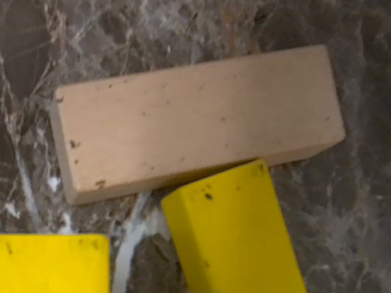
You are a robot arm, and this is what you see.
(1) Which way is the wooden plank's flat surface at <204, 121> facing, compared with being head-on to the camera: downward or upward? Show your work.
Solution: Normal (right, down, forward): x=0.46, y=-0.37, z=-0.81
Result: upward
